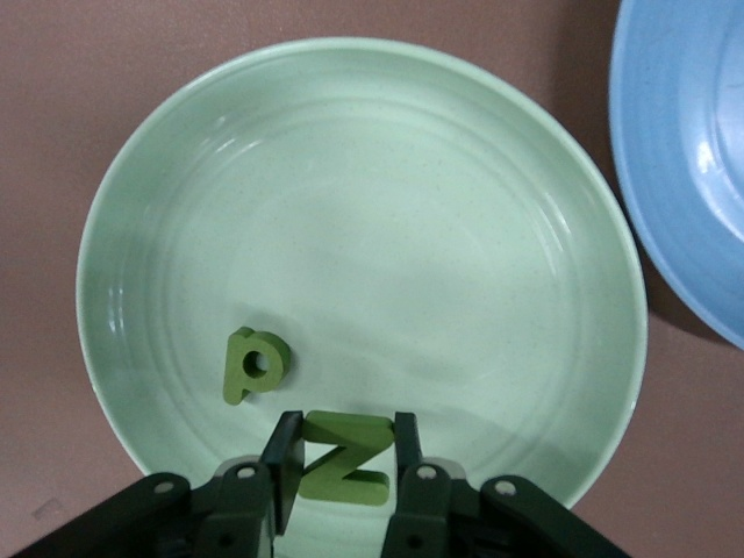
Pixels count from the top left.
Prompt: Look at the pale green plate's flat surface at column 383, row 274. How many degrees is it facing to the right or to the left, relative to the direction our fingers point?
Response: To the left by 8°.

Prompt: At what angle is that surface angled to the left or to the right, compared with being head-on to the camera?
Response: To the left by 7°.

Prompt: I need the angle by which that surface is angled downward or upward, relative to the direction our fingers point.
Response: Downward by 10°.

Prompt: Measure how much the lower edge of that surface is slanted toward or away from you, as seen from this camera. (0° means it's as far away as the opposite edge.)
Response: Away from me by 14°.

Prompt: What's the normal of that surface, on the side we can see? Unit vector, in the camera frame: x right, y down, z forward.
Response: (-0.14, 0.25, -0.96)

